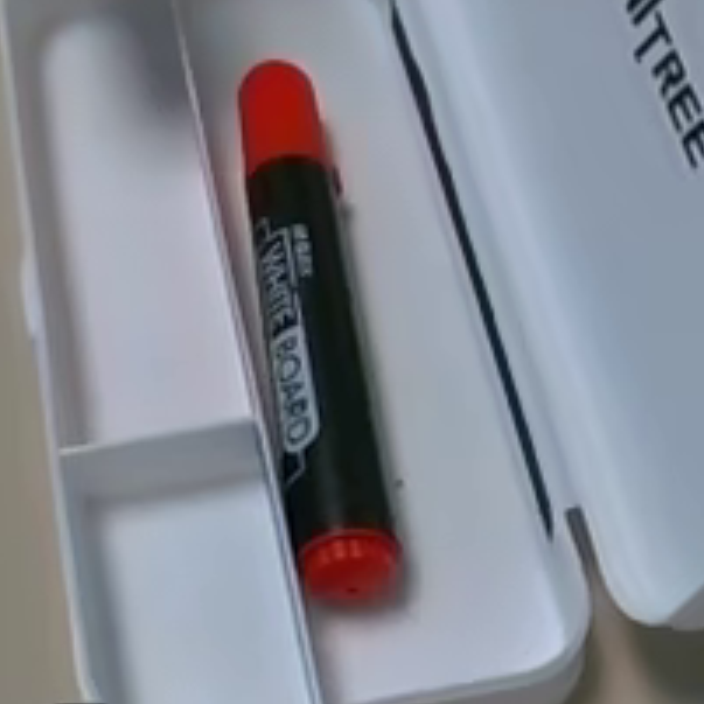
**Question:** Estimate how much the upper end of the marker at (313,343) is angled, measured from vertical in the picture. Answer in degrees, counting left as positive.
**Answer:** 8

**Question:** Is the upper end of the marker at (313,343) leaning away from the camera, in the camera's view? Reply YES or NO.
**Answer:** YES

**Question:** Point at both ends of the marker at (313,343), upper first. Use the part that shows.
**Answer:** (273,61) and (351,604)

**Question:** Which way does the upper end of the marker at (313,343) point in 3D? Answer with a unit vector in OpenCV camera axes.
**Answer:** (-0.12, -0.78, 0.61)

